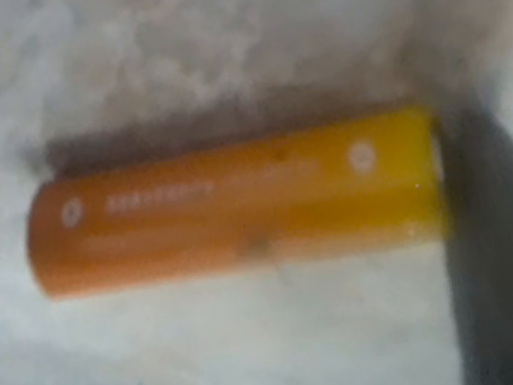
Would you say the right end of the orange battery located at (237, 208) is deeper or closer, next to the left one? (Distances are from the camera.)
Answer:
Closer
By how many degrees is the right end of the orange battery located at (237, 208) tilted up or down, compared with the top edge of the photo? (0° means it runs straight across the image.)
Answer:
12° up
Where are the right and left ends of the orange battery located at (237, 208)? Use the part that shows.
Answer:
(441, 165) and (28, 252)
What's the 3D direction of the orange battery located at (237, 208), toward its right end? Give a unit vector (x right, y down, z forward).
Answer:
x=0.94, y=-0.18, z=-0.29
